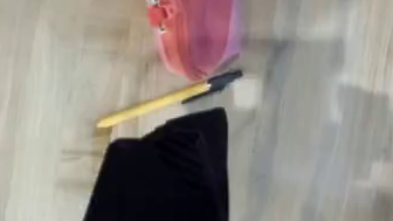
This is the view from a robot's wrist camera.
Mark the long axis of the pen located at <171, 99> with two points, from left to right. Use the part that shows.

<96, 124> and <243, 75>

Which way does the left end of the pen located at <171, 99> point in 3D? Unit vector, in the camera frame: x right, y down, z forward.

[-0.94, 0.31, 0.10]

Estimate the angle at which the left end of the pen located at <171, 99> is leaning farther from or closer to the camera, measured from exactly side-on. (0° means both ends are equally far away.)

Farther by 9 deg

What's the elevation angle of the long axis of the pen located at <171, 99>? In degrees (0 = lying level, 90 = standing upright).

1 deg

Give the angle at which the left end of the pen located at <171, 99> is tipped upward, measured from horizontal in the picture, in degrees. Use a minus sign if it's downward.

-18

